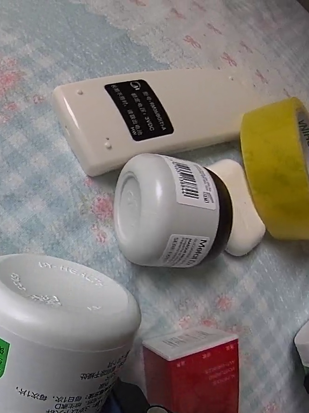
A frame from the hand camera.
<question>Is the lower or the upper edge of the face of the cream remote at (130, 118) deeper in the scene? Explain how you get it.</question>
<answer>Normal (right, down, forward): (0.40, -0.17, -0.90)
Result: The upper edge.</answer>
